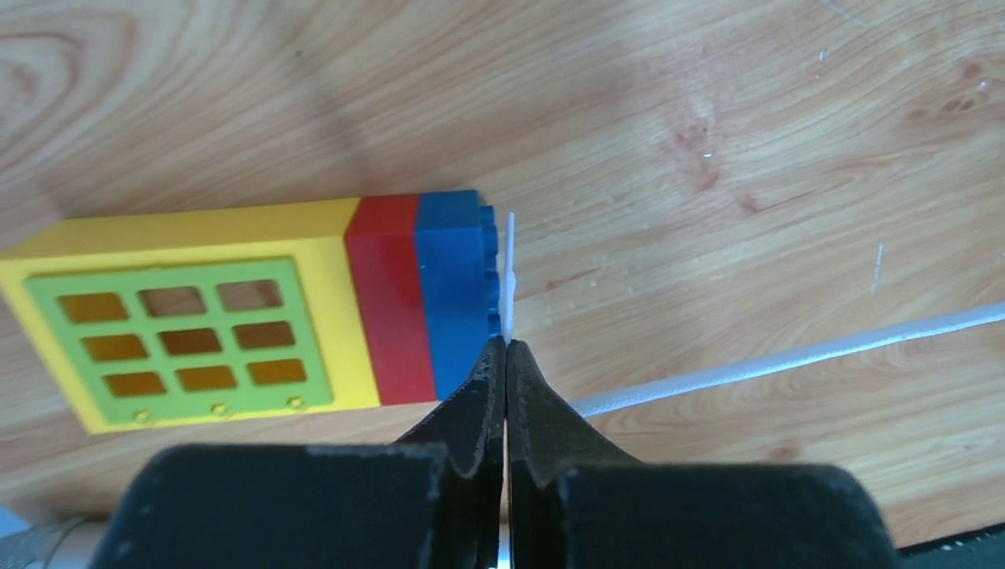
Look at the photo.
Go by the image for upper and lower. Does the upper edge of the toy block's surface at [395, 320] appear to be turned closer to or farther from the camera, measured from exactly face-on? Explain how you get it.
Normal (right, down, forward): (0.09, 0.49, -0.87)
Result: Closer
